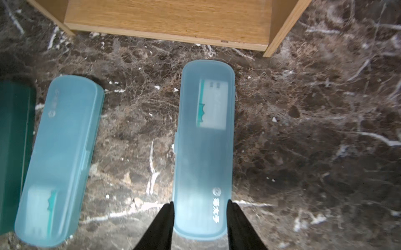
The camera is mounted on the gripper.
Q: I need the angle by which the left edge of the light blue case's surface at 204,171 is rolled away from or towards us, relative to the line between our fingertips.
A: away from us by 1°
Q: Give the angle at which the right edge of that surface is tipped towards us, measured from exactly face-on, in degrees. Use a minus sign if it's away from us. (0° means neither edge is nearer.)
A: -2
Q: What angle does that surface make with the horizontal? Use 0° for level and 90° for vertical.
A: 4°
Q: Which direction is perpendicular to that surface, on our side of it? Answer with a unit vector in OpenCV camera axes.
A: (0.00, -0.08, -1.00)
